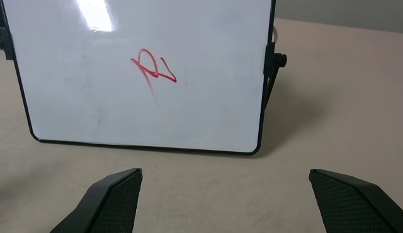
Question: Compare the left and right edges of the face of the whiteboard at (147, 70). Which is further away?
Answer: The left edge.

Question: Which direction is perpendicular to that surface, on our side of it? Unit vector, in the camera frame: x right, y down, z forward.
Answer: (-0.10, 0.21, -0.97)

